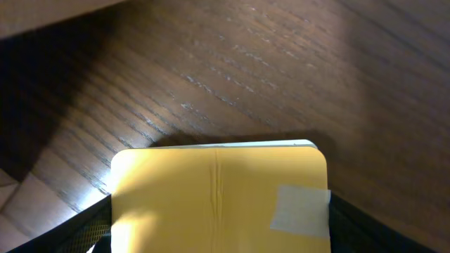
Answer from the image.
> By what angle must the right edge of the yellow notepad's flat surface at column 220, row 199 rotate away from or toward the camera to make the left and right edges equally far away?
turn it 2° away from the camera
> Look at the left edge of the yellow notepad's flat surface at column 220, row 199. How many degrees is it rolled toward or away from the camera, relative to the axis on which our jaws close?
1° away from the camera
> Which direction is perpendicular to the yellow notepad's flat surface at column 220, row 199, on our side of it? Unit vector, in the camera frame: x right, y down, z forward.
(-0.02, -0.12, -0.99)
